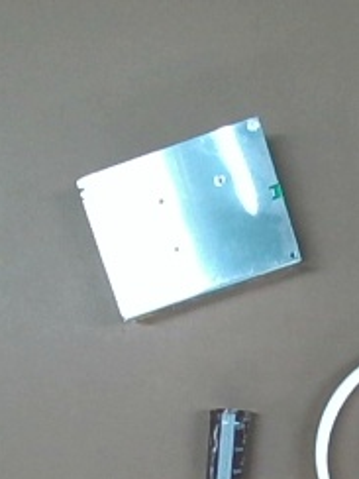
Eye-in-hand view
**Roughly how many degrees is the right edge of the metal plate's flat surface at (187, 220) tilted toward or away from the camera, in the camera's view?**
toward by 6°

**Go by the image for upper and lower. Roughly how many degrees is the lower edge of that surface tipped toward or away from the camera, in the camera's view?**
toward by 8°

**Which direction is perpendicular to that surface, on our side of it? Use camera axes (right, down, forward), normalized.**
x=-0.11, y=-0.11, z=-0.99

